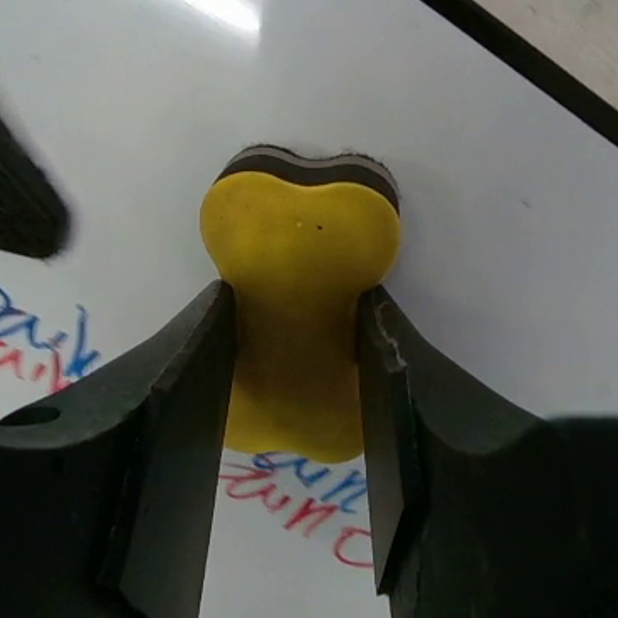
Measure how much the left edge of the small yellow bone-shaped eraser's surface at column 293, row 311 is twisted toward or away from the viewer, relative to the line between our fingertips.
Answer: Away by 4°.
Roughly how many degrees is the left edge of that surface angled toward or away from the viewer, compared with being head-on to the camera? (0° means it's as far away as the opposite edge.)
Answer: Away by 8°.
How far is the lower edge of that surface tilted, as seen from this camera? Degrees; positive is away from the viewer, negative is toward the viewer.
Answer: 32
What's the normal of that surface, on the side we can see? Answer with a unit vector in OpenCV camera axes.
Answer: x=-0.09, y=0.52, z=-0.85
